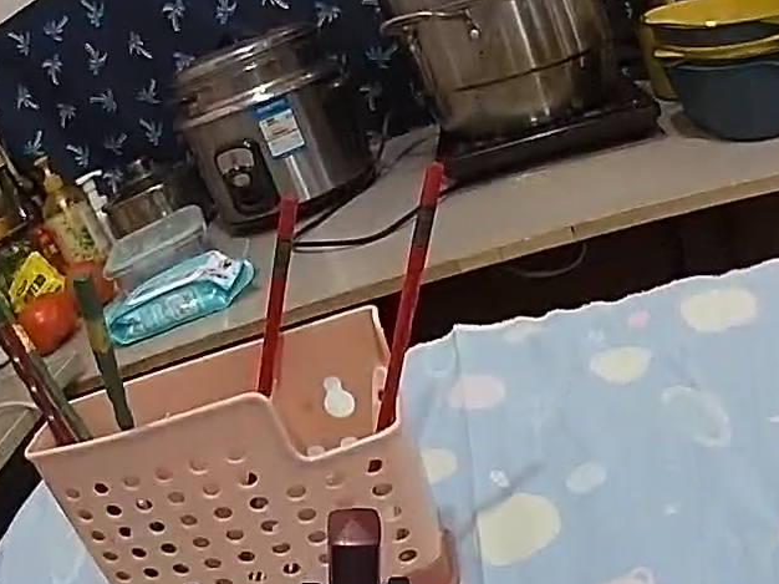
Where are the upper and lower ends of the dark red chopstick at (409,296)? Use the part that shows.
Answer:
(435,161) and (382,431)
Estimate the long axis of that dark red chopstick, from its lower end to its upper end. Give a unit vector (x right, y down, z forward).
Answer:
x=0.19, y=-0.97, z=-0.13
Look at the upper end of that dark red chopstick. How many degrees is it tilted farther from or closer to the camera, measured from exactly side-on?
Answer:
closer by 8°
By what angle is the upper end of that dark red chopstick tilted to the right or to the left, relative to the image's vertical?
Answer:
right by 11°
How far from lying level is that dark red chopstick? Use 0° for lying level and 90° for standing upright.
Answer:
57°
